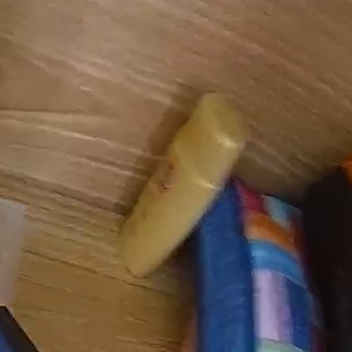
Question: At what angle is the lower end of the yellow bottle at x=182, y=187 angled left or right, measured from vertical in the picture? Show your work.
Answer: Ends: lower x=125, y=267; upper x=232, y=103
Result: 33 degrees left.

